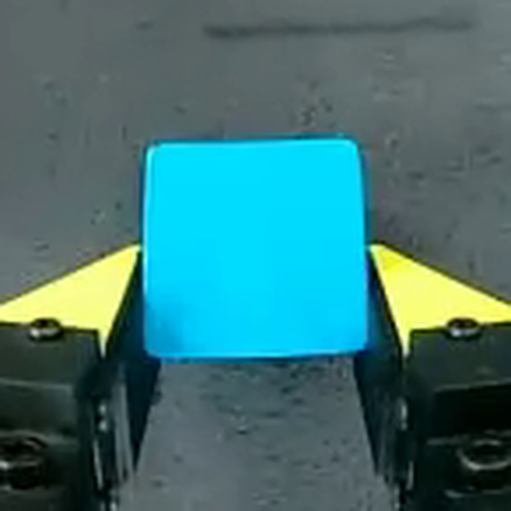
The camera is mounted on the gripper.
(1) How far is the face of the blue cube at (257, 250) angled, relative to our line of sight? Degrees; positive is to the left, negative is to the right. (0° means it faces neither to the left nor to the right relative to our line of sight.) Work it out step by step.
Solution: Normal (right, down, forward): x=-0.03, y=-0.13, z=-0.99
Result: 2
